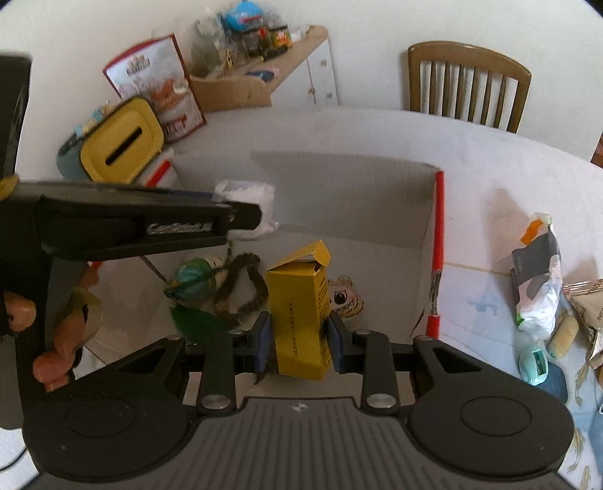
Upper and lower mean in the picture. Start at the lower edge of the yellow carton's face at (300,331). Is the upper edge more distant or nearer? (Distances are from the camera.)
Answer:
nearer
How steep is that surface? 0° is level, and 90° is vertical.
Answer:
45 deg
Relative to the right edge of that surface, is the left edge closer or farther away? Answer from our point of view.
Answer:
farther away
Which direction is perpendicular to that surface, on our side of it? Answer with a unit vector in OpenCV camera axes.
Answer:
x=-0.30, y=0.16, z=-0.94
